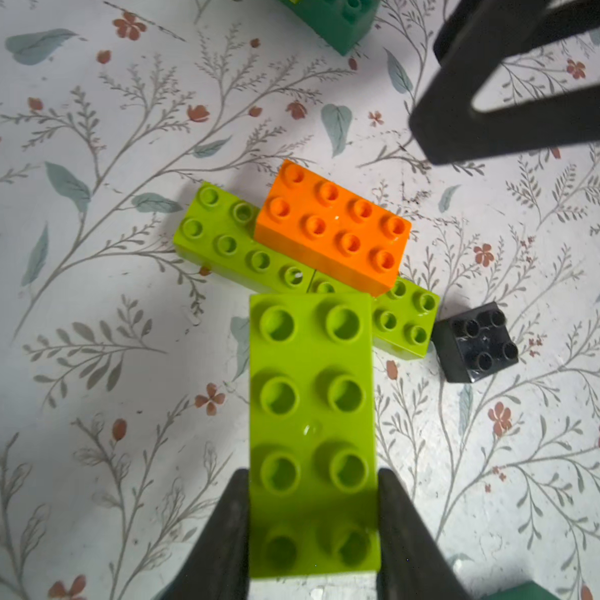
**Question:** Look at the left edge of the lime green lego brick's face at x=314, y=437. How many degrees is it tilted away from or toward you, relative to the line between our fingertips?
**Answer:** 5° toward

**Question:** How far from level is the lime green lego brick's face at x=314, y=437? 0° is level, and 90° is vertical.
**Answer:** 9°

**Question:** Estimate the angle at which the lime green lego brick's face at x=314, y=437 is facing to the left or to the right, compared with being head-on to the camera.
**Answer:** 4° right

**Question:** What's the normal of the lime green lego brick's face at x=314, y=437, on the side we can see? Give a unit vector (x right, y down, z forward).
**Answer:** [0.02, -0.12, -0.99]

